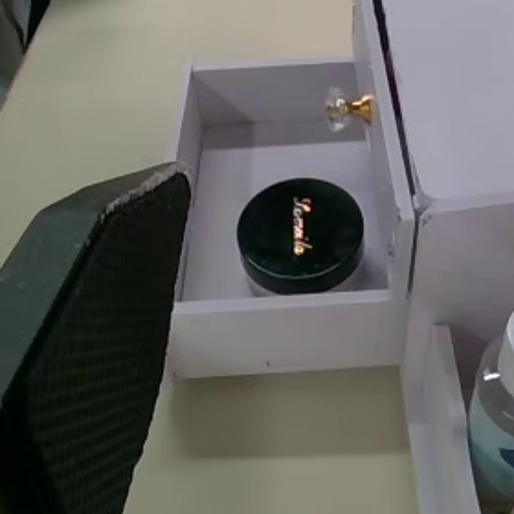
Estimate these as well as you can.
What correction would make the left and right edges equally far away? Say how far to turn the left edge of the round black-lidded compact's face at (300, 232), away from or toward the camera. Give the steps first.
Normal (right, down, forward): (-0.12, -0.54, -0.83)
Result: Turn it toward the camera by 5 degrees.
